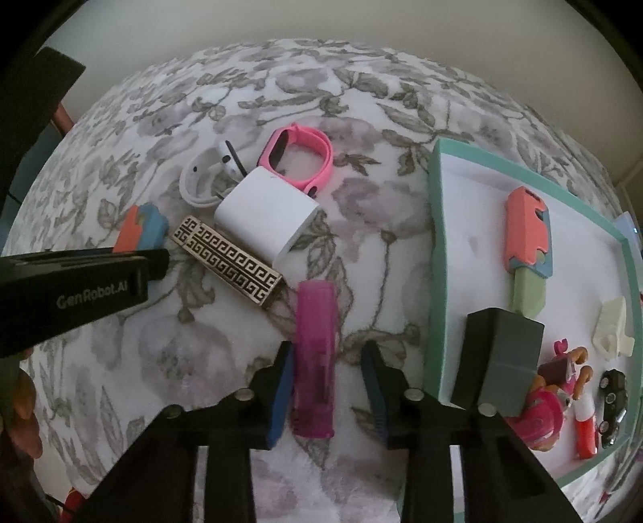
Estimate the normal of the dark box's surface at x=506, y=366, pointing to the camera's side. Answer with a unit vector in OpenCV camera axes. (-0.11, -0.31, -0.95)
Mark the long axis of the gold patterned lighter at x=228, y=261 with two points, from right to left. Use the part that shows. x=278, y=296 and x=179, y=224
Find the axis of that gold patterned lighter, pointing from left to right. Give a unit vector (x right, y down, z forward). (0.83, 0.50, -0.24)
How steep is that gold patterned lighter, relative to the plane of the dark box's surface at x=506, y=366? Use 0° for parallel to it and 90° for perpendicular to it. 1°
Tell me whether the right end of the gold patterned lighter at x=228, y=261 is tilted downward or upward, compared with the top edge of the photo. Downward
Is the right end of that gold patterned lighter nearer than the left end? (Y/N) Y
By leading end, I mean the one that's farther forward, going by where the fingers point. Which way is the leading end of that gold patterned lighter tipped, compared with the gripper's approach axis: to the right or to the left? To the left
